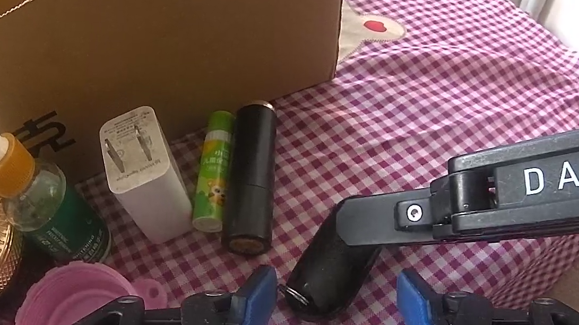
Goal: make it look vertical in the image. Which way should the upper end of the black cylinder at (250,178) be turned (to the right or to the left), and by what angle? turn it 5° left
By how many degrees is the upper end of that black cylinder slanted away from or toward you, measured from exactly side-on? 34° away
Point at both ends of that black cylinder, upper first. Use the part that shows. (259,101) and (244,255)
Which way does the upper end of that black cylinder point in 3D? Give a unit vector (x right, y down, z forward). (0.03, -0.81, 0.58)
